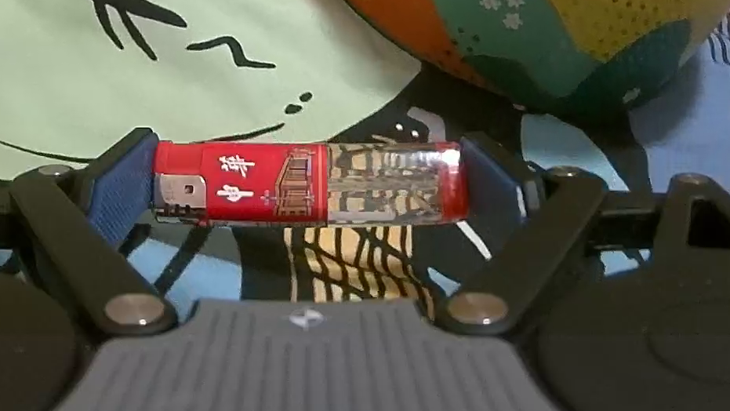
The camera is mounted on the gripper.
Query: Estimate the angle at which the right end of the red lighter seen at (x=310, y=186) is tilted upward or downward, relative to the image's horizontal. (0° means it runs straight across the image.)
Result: down by 1 degree
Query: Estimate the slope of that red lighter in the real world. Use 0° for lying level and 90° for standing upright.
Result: 14 degrees
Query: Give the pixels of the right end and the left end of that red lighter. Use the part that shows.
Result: (x=466, y=183) and (x=153, y=180)
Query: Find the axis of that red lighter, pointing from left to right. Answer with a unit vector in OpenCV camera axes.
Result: [1.00, 0.00, 0.09]
